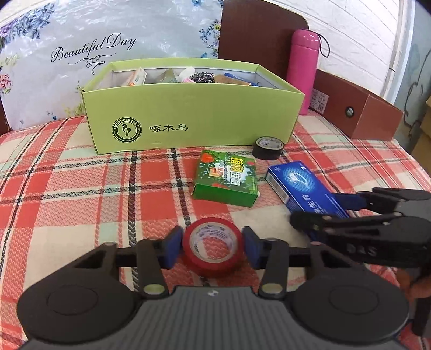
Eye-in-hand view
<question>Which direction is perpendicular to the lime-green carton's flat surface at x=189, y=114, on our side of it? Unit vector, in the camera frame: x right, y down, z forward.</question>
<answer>[0.23, 0.70, -0.67]</answer>
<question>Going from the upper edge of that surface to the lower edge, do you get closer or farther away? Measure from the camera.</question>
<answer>farther away</answer>
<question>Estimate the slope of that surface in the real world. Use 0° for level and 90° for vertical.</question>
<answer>88 degrees</answer>
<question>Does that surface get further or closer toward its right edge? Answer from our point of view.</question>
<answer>further</answer>
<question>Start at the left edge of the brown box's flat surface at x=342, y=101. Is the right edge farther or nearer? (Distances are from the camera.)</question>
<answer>nearer</answer>
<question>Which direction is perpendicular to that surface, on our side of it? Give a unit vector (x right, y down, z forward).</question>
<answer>[-0.94, 0.13, -0.31]</answer>
